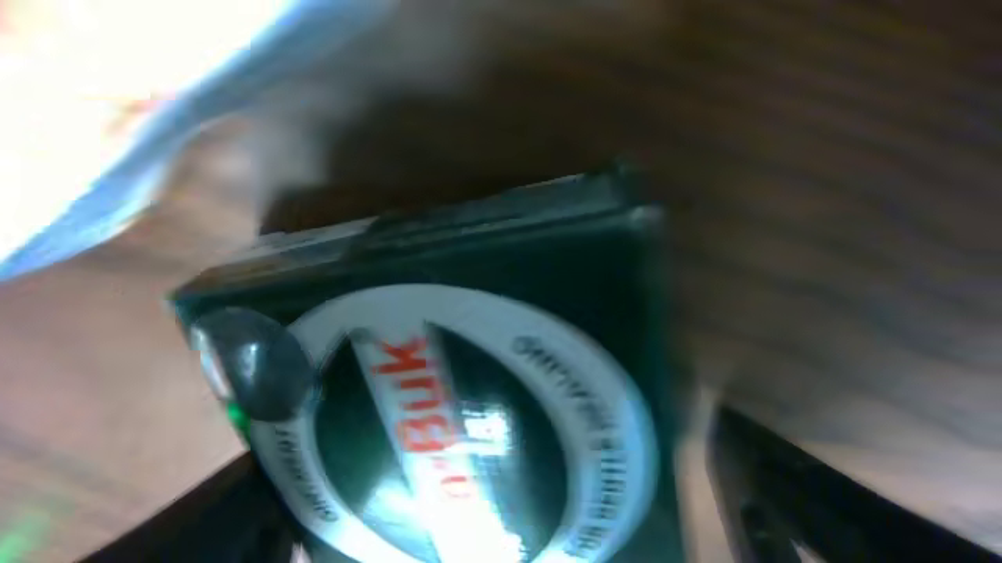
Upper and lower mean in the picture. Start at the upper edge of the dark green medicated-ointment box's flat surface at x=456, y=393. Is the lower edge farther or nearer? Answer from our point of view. Farther
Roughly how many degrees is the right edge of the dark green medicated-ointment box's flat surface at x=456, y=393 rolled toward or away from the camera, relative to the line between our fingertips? 6° toward the camera
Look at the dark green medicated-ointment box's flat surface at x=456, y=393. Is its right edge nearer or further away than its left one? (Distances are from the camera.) Nearer
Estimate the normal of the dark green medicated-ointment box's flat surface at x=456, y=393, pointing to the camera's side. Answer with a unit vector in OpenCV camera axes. [-0.10, 0.37, -0.92]
